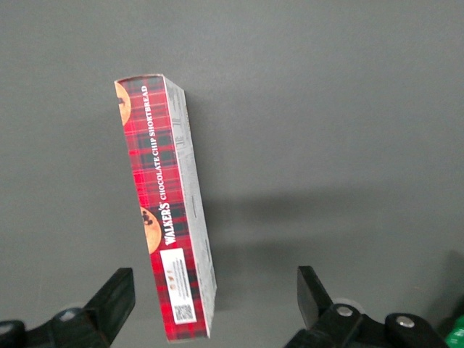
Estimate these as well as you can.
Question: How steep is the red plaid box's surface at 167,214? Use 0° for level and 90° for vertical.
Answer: 2 deg

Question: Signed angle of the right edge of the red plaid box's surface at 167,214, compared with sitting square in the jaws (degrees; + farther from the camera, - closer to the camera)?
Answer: -1

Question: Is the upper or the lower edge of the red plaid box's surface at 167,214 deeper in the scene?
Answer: lower

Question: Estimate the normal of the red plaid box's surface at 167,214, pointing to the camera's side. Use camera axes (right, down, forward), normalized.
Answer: (-0.01, 0.13, -0.99)

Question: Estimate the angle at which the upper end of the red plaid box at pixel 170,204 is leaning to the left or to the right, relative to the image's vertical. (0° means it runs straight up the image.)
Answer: left by 10 deg

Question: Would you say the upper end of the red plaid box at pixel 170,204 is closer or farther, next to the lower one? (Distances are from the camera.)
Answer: closer

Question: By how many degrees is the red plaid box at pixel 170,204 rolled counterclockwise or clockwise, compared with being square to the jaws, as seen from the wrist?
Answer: CCW by 8 deg

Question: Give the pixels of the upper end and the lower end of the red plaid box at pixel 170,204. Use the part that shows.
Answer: 148,75 and 195,340

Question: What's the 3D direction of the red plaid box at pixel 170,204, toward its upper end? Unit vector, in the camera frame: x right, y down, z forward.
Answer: (-0.15, -0.98, -0.11)

